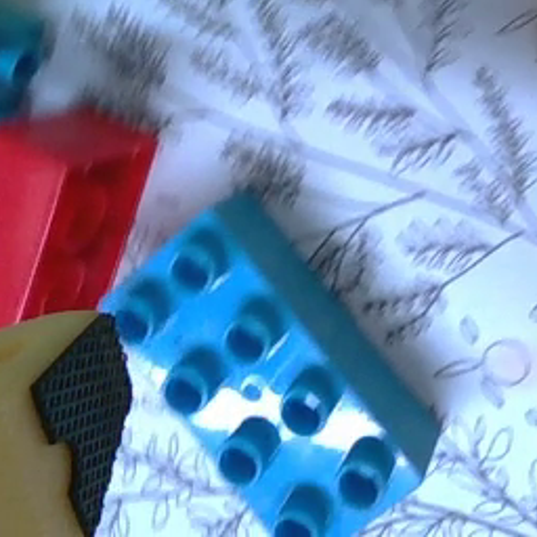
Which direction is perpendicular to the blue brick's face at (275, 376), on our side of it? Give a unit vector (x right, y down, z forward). [-0.33, 0.28, -0.90]
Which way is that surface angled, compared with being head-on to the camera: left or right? left
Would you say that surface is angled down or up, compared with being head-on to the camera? down
